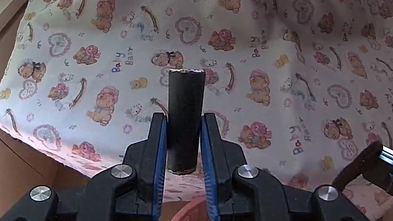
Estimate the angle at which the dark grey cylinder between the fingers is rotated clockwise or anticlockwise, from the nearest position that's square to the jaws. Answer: 2 deg clockwise
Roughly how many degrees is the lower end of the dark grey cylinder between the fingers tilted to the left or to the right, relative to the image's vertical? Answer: 3 deg left
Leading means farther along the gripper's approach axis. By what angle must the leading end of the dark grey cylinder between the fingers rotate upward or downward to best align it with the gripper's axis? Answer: turn it 75 deg down
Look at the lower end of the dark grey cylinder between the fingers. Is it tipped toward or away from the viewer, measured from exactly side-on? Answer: away
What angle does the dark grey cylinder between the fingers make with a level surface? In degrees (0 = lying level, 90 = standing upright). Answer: 45 deg
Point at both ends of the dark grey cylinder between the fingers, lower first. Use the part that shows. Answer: (182, 174) and (187, 70)
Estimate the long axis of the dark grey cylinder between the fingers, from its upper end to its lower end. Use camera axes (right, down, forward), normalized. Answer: [-0.05, 0.97, 0.23]
